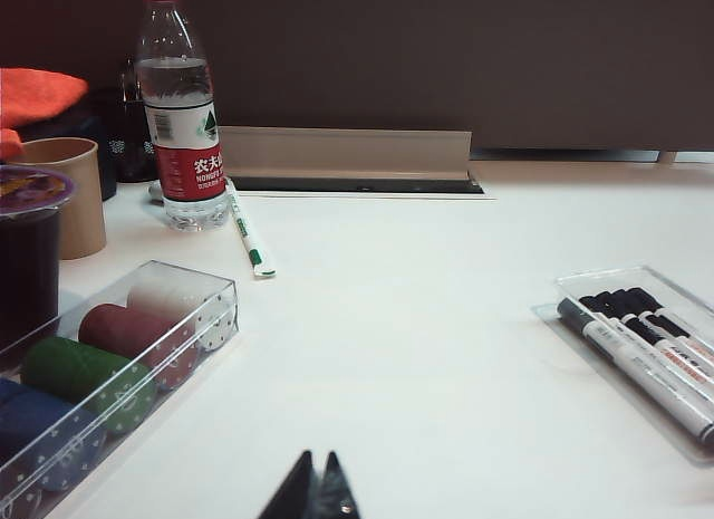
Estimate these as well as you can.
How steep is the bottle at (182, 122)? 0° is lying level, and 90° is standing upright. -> 88°.
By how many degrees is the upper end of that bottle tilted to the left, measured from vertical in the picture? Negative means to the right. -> 10
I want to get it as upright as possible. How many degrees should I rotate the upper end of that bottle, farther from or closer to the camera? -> Turn it closer to the camera by 2°.
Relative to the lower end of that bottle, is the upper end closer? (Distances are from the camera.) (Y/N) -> Y
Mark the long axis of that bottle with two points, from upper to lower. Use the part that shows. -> (160, 0) and (202, 229)
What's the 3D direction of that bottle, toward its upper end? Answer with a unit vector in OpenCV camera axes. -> [-0.02, -0.89, -0.46]
